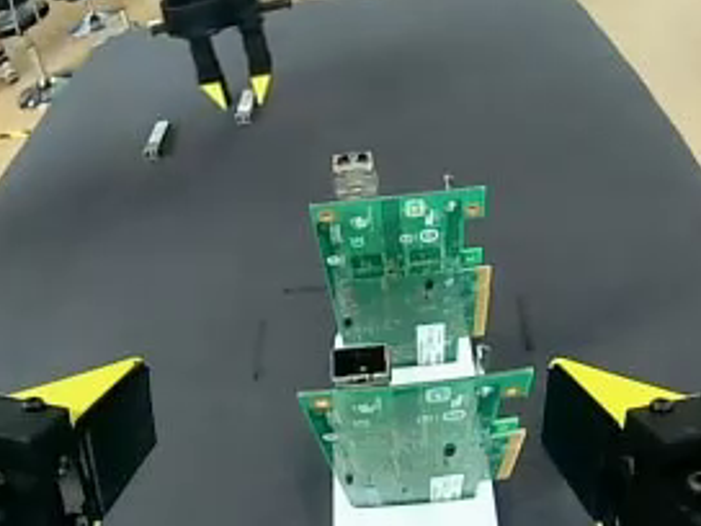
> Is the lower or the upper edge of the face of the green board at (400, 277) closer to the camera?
Upper
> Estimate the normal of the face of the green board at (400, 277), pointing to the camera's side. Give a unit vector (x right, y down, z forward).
[0.06, 0.78, -0.63]
